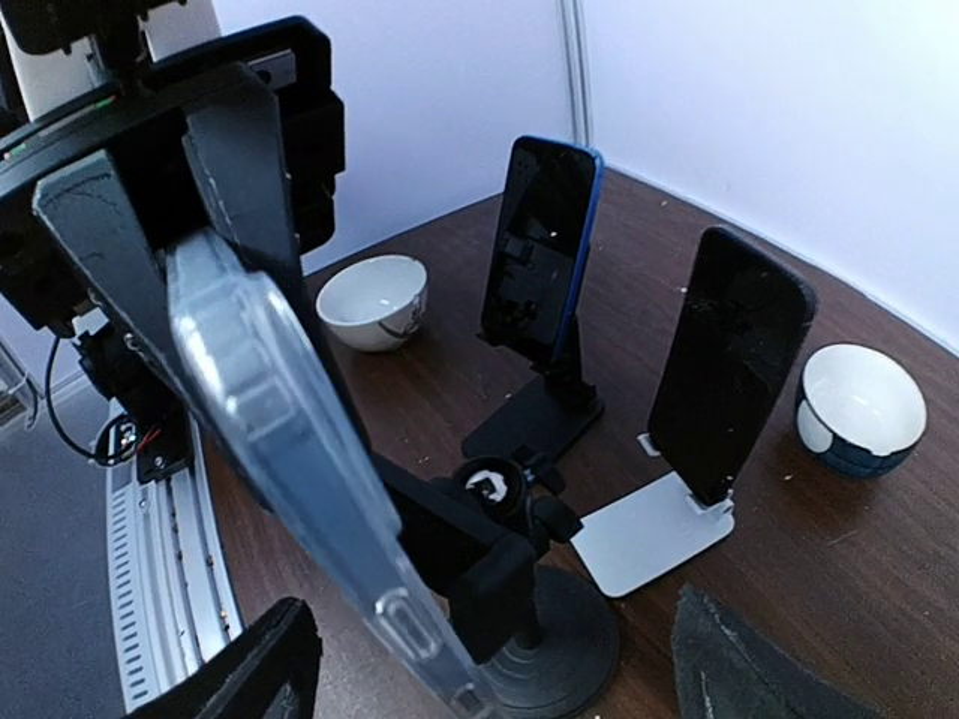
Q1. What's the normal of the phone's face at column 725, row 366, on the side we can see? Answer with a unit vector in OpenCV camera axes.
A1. [-0.92, 0.22, -0.33]

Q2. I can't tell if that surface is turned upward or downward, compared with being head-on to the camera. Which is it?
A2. downward

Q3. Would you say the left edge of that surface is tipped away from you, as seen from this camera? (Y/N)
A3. Y

